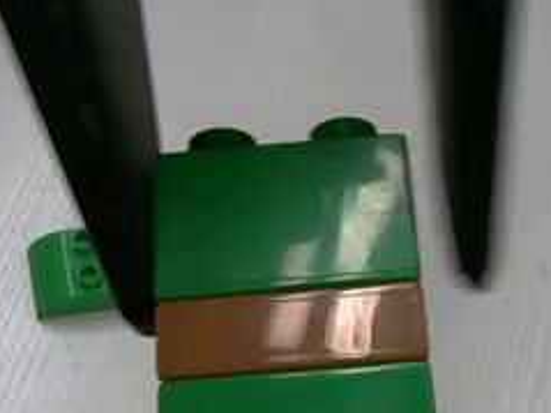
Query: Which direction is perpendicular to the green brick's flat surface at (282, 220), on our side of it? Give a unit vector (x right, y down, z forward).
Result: x=-0.12, y=-0.43, z=-0.90
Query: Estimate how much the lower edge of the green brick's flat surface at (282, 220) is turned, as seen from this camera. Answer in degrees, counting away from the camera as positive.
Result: -25
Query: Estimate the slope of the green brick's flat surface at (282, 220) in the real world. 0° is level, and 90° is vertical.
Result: 16 degrees.
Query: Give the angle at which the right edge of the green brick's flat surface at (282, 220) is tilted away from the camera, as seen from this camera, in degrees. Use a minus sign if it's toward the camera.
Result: -7
